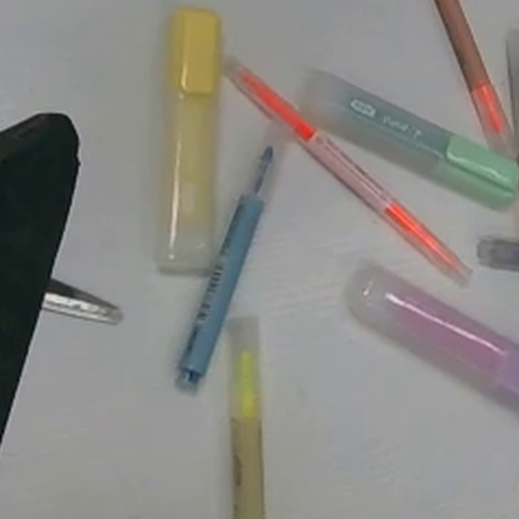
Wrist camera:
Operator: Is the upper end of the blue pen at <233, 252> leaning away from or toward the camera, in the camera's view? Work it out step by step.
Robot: Ends: upper <278, 128>; lower <185, 386>
Axis, lower to upper (right, down, forward): [0.30, -0.89, 0.33]
Result: Away
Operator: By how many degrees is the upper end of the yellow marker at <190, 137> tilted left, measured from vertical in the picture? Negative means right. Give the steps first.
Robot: Ends: upper <196, 8>; lower <184, 271>
Result: -3
